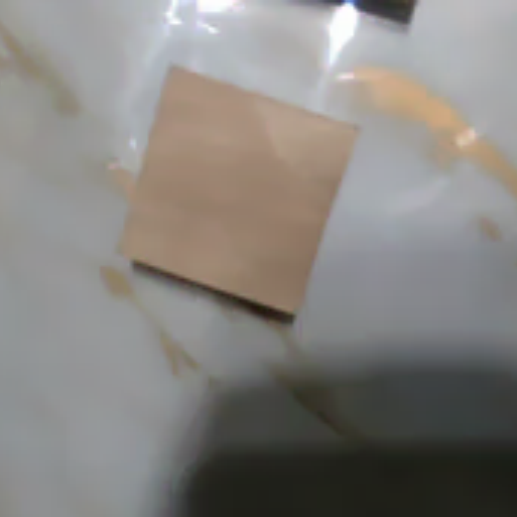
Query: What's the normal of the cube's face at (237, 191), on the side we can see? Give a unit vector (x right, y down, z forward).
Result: x=-0.05, y=-0.02, z=-1.00
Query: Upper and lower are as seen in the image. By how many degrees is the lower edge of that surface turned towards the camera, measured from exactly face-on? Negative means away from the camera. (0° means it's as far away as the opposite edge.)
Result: 4
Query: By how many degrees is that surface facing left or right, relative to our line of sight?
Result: 4 deg left
